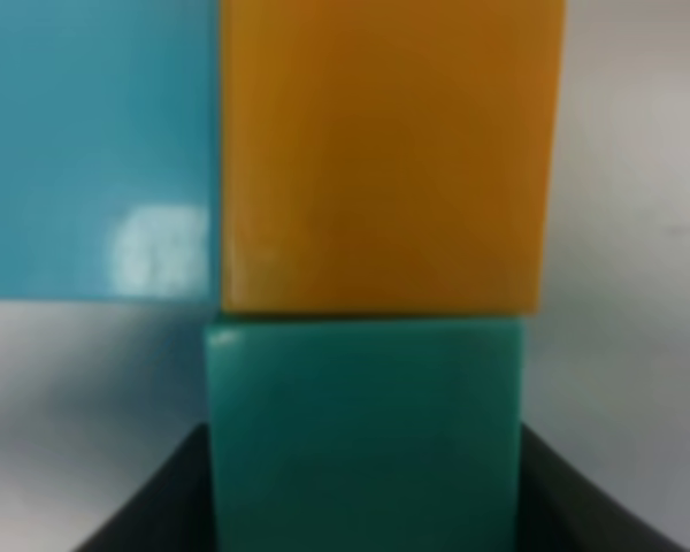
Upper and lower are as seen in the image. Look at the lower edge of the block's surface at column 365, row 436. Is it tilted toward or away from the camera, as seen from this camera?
Away
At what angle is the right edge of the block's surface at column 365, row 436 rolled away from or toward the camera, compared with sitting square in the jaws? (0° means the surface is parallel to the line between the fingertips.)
1 deg away
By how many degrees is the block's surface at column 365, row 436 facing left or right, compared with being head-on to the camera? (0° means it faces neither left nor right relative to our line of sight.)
7 deg right
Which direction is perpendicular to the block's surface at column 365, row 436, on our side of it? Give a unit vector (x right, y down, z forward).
[0.08, 0.20, -0.98]
